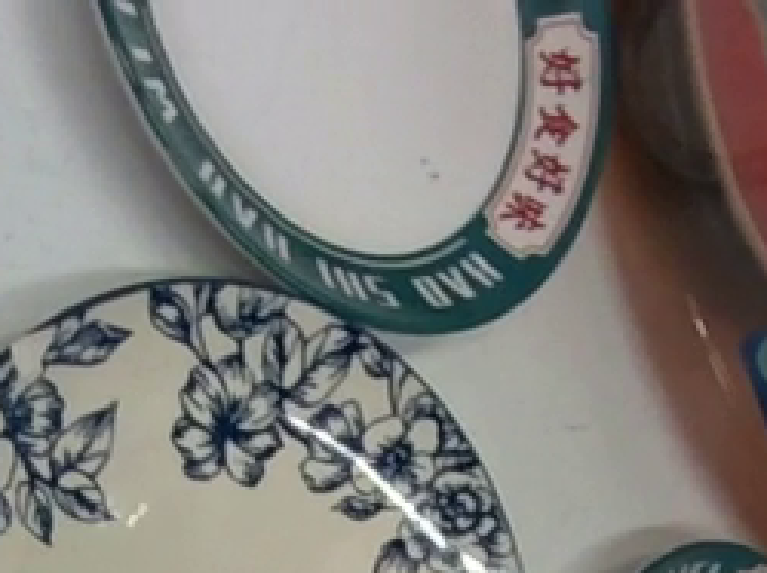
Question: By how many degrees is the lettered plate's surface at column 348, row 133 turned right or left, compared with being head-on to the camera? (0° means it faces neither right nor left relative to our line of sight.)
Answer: 42 deg right

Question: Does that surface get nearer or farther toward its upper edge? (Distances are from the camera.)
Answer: Farther

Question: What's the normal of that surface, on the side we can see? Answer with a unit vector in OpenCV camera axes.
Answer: x=0.64, y=-0.28, z=-0.71

